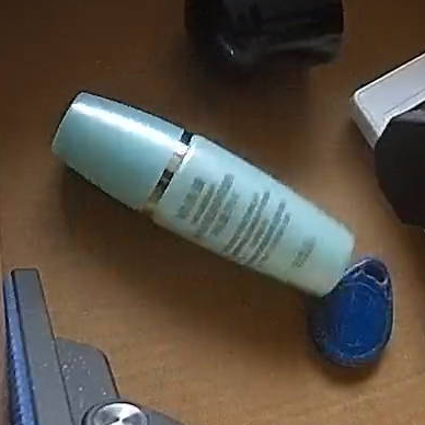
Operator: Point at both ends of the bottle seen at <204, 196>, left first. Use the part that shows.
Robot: <62, 118> and <345, 275>
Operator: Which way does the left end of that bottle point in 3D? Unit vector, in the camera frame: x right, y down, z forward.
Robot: x=-0.87, y=-0.48, z=-0.08
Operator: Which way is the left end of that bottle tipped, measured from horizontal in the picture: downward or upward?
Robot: Up.
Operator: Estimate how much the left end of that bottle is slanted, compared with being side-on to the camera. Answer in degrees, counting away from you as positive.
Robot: -4
